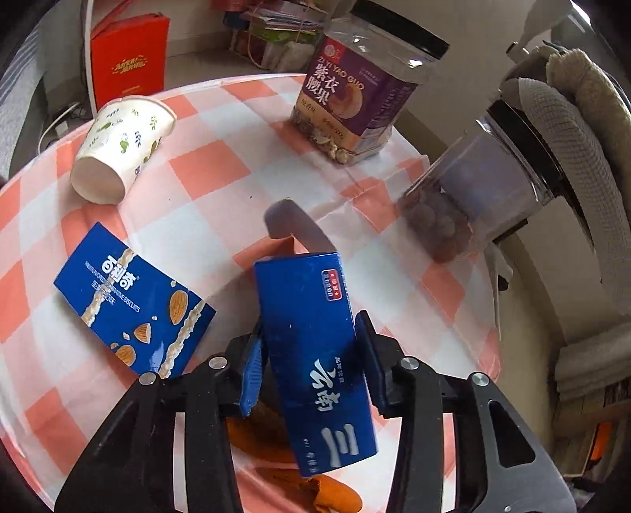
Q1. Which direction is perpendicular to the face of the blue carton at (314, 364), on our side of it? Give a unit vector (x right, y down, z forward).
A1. [0.11, -0.27, -0.96]

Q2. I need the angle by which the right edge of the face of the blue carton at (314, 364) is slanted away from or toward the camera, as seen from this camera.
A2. Away from the camera by 7 deg.

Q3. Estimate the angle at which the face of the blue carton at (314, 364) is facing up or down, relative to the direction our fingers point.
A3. Up by 30 deg.

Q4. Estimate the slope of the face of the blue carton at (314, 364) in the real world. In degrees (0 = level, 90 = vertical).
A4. 17 deg.

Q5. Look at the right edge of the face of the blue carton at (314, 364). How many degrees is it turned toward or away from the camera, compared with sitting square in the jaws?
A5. Away from the camera by 6 deg.

